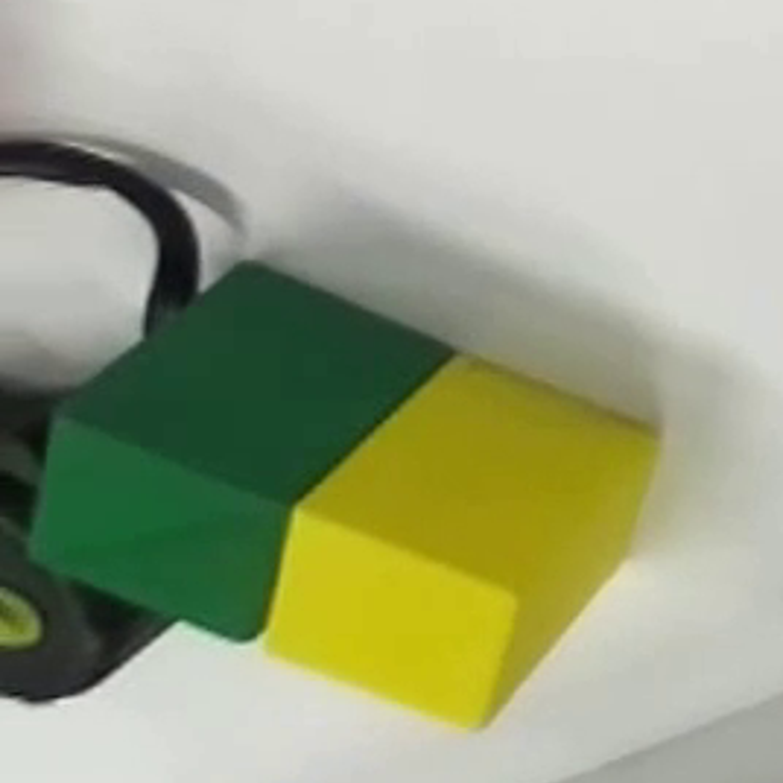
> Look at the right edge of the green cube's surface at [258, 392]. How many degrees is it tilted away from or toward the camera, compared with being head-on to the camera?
2 deg toward
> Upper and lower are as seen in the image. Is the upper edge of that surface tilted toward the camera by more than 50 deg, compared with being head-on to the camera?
no
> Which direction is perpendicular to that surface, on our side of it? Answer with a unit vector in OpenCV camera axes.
x=0.00, y=-0.59, z=-0.81
